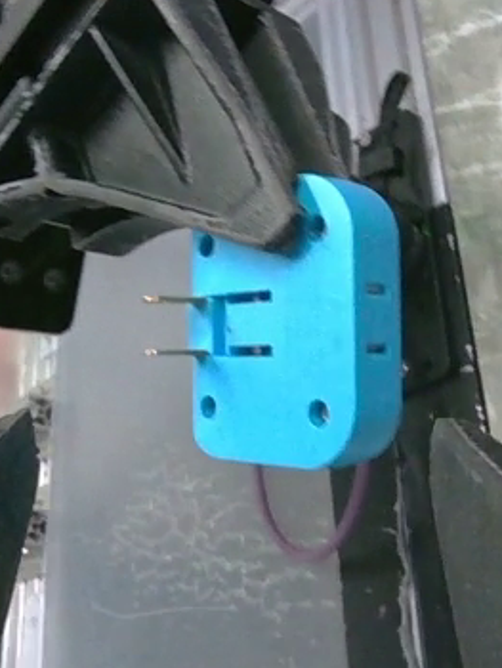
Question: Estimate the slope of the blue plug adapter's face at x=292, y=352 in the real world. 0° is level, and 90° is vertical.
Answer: 13°

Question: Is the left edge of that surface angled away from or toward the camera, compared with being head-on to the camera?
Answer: away

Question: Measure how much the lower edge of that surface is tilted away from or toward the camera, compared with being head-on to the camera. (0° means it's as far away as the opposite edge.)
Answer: toward by 1°

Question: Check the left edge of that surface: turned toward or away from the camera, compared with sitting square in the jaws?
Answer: away

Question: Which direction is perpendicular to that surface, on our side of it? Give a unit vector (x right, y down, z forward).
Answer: x=-0.72, y=-0.03, z=-0.69

